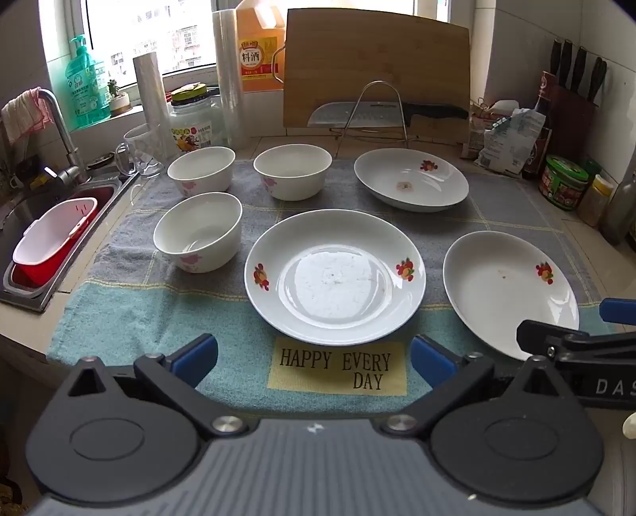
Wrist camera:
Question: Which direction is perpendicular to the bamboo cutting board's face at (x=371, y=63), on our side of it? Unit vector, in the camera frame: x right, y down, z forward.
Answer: x=-0.06, y=0.38, z=-0.92

